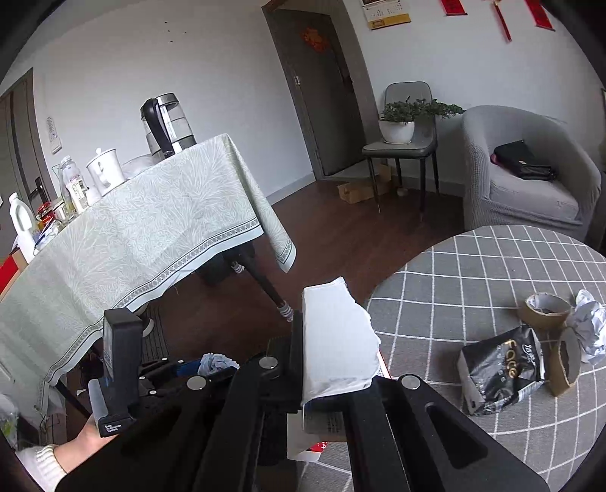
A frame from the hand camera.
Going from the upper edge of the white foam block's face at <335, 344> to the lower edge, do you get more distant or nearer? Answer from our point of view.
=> Nearer.
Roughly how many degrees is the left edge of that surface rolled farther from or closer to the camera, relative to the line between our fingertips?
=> Farther by 4 degrees.
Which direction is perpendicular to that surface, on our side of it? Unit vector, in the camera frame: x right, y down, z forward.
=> x=-0.07, y=-0.91, z=-0.41
